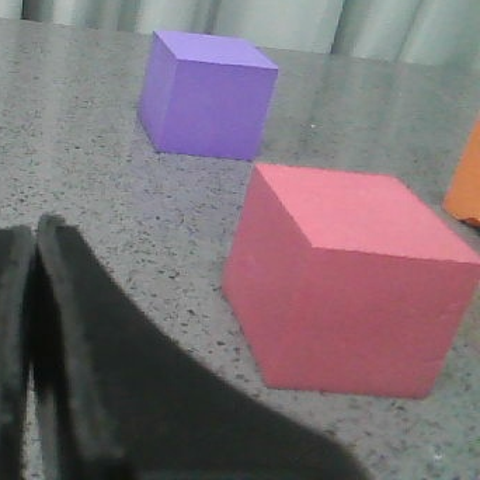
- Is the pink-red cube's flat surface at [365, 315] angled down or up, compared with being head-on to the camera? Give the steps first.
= Normal (right, down, forward): [0.25, 0.54, -0.80]
Result: down
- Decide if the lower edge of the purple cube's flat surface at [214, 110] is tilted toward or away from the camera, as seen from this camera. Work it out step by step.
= Normal (right, down, forward): [0.29, 0.55, -0.78]
Result: away from the camera
